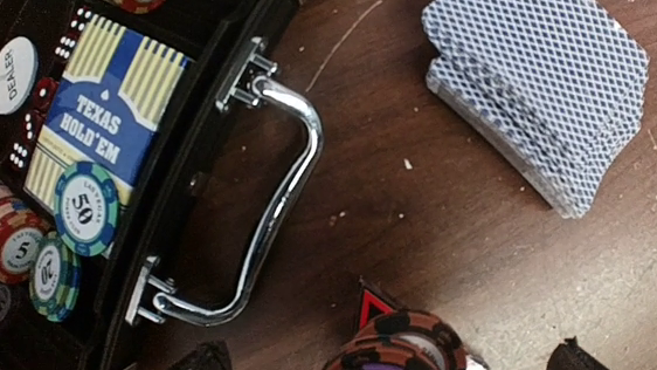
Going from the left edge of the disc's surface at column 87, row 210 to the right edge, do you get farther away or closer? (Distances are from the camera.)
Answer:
closer
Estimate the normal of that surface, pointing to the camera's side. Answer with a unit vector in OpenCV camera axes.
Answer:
(-0.13, 0.00, -0.99)
